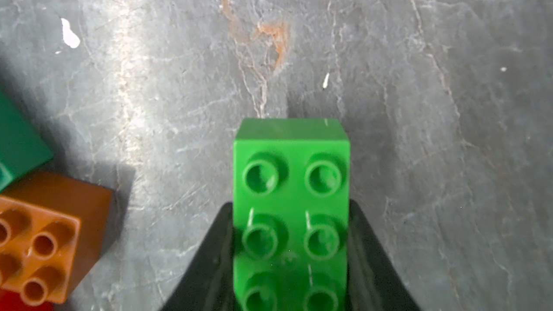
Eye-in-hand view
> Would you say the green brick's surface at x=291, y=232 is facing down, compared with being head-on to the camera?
yes
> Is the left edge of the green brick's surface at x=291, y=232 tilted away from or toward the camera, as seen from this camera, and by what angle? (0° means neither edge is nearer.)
0 deg
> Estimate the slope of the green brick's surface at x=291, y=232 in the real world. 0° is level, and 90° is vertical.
3 deg
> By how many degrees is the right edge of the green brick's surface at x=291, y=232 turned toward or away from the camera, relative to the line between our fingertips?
0 deg
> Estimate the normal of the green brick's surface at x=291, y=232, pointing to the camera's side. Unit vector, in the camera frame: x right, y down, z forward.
[-0.05, 0.34, -0.94]
